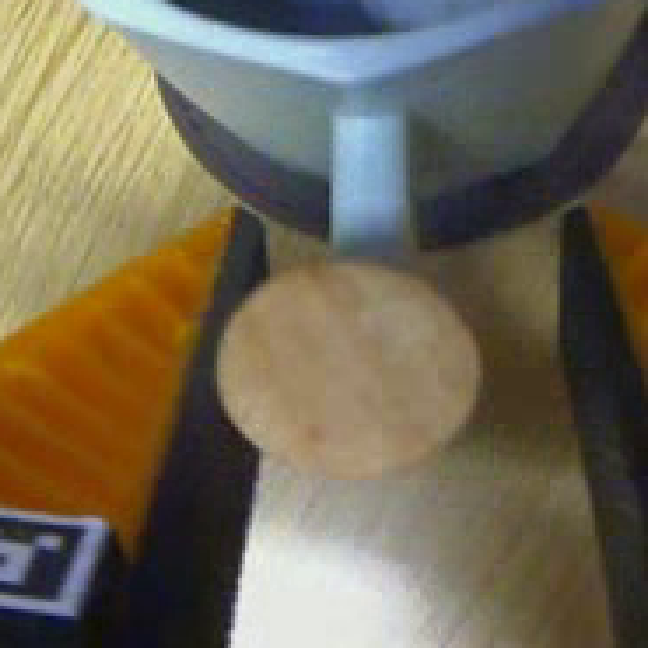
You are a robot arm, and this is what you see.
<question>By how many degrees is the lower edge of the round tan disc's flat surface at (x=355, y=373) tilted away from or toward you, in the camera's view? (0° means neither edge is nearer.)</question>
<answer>5 degrees away.</answer>
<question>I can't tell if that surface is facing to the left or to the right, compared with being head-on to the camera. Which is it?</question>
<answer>Left.</answer>
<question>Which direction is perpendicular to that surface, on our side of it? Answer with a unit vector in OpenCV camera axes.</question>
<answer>x=-0.22, y=0.04, z=-0.98</answer>
